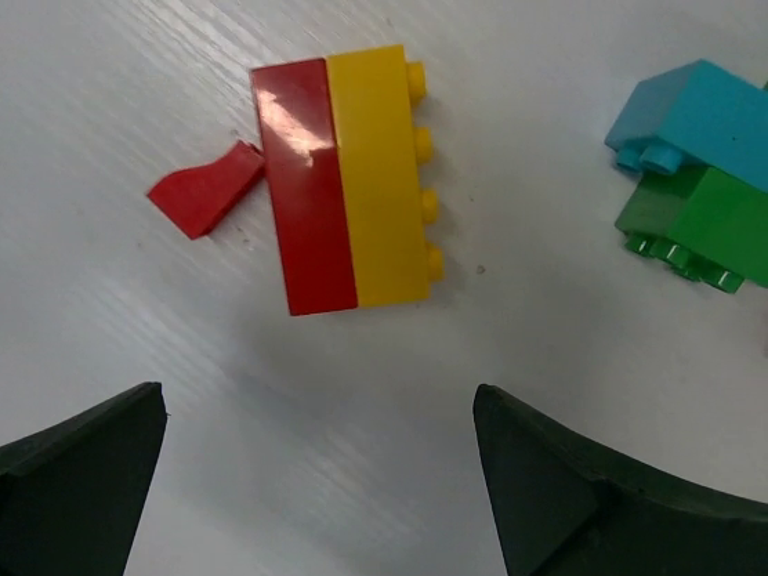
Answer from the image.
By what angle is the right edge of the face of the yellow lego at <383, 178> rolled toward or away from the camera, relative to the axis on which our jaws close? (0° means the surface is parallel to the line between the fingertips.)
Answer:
1 deg toward the camera
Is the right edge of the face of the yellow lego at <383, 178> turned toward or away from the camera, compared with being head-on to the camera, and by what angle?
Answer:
3 deg away from the camera
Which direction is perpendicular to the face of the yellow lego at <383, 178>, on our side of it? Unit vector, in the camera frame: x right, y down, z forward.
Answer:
[0.06, 0.20, -0.98]
